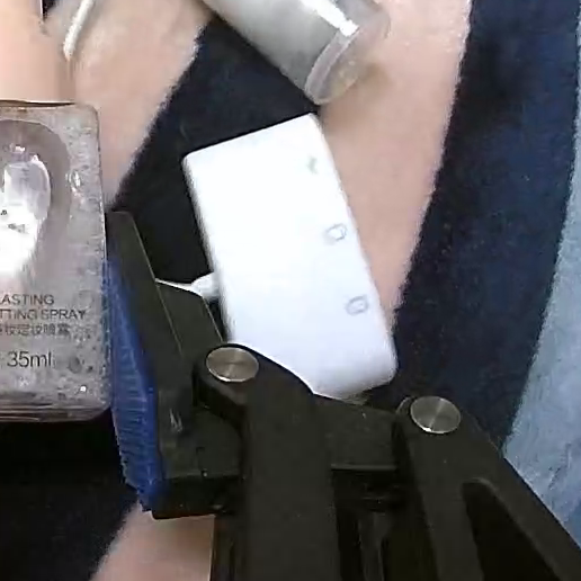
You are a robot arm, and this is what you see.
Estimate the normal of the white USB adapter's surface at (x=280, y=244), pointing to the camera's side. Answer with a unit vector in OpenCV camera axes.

(0.06, -0.26, -0.96)

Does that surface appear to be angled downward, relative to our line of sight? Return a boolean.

false

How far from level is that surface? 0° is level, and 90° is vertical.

8°

